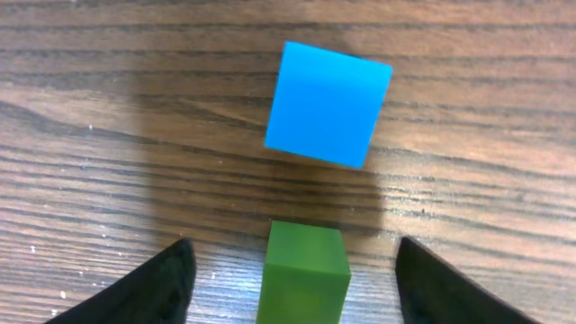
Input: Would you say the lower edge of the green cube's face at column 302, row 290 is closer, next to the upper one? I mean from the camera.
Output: No.
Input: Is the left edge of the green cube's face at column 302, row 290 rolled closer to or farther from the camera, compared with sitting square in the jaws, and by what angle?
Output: Farther by 1°.
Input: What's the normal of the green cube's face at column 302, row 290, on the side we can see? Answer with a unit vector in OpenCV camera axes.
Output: [-0.03, 0.28, -0.96]
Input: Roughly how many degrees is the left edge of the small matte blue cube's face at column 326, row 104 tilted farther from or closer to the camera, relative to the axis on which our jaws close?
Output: Farther by 1°.
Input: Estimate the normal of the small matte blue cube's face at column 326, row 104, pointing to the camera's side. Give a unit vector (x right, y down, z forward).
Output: [-0.03, 0.27, -0.96]
